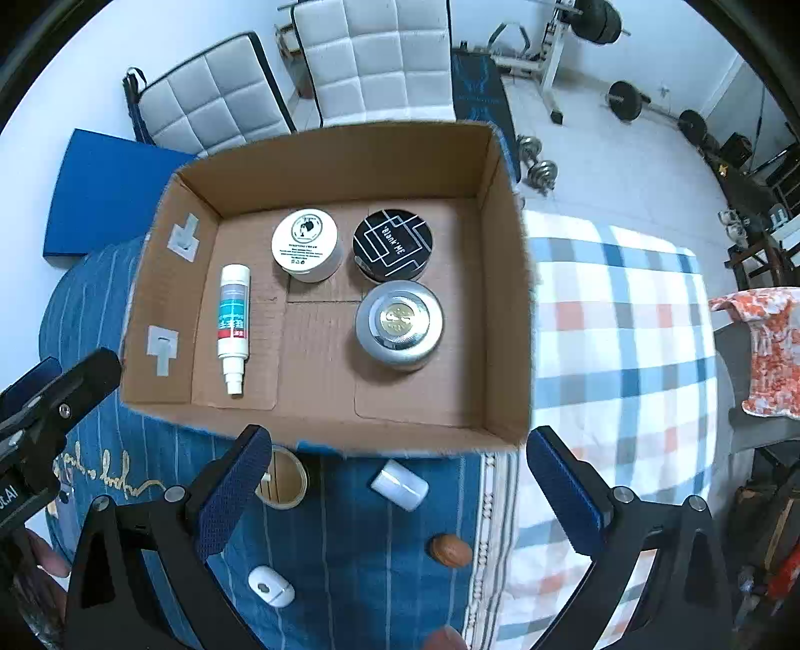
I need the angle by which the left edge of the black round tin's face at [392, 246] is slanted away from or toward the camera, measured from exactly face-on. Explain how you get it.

Normal (right, down, forward): (-0.03, -0.24, -0.97)
Result: 3° away

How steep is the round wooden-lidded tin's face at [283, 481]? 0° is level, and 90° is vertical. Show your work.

Normal (right, down, forward): (-0.09, -0.26, -0.96)
Up: (-0.07, -0.22, -0.97)
Result: 2°

